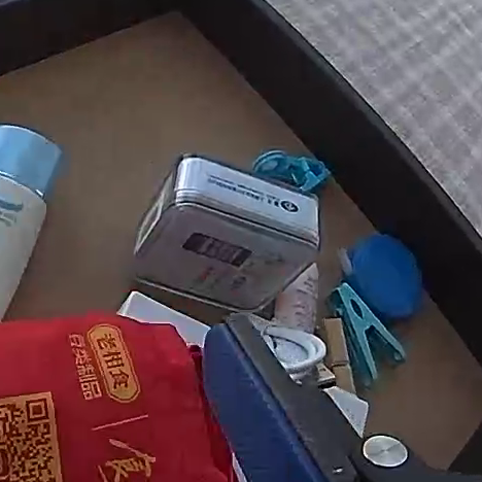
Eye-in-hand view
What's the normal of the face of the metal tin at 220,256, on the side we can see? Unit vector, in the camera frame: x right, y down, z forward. x=-0.05, y=0.80, z=-0.59
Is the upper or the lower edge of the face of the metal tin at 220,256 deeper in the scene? lower
